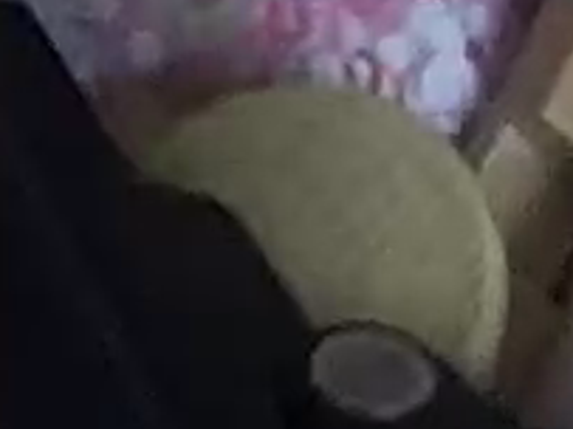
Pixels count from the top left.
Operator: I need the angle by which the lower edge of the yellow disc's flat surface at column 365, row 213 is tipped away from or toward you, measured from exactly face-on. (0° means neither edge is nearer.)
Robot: Toward by 19 degrees
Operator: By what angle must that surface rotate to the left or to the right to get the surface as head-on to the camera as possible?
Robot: Turn it left by 17 degrees
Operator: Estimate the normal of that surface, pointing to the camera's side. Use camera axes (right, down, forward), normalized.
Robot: x=0.24, y=-0.31, z=-0.92
